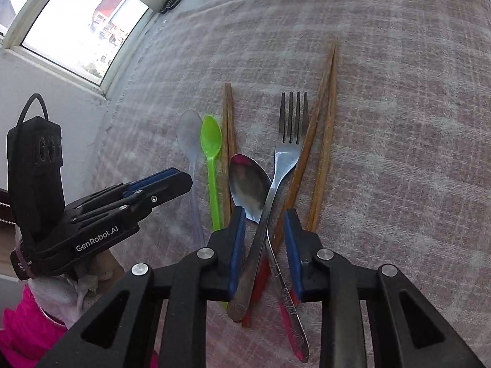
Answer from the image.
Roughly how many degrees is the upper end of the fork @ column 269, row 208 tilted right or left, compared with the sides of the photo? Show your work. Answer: Ends: upper column 300, row 92; lower column 233, row 321
Result: 16° right.
